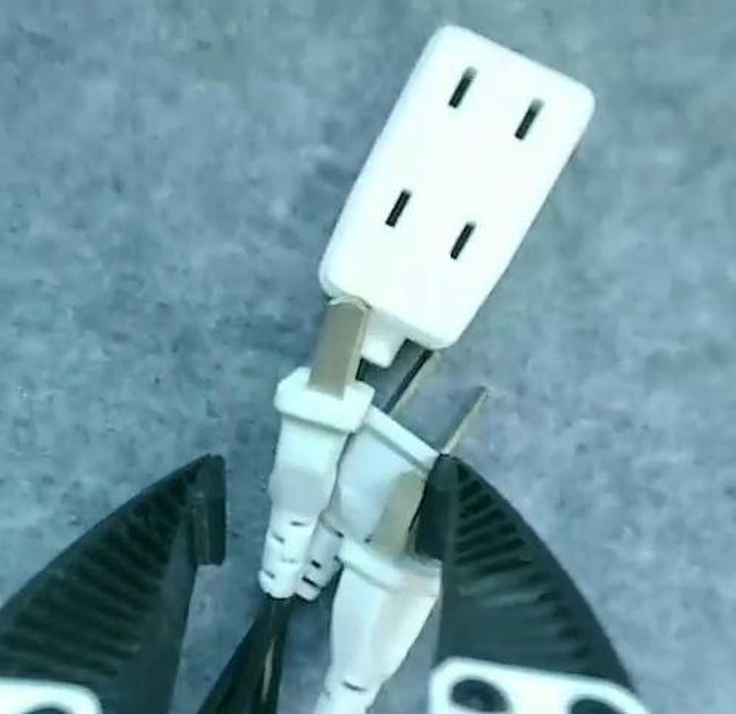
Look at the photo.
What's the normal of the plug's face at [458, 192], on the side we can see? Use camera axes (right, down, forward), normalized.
[0.02, 0.01, -1.00]
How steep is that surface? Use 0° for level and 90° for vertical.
2 degrees
